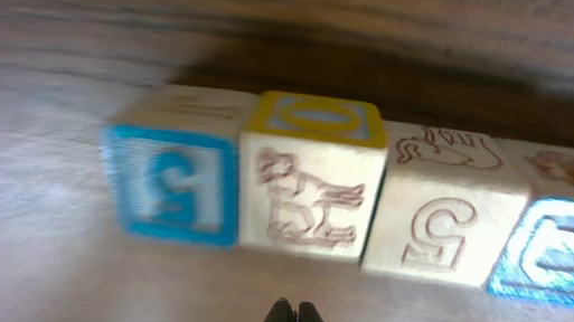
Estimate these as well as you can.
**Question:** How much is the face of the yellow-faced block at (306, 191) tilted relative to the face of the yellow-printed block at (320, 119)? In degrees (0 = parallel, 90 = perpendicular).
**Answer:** 88°

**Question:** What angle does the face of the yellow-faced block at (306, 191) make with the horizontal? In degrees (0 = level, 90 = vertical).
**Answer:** 1°

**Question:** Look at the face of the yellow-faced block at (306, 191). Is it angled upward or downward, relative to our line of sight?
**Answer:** Down

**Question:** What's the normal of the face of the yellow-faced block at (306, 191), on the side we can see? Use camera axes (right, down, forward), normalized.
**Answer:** x=-0.13, y=0.47, z=-0.87

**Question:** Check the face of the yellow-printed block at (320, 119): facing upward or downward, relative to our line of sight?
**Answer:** Up

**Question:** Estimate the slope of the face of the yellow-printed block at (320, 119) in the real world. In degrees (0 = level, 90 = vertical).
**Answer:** 87°

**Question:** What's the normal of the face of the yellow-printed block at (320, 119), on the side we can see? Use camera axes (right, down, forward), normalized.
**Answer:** x=0.07, y=-0.86, z=-0.51

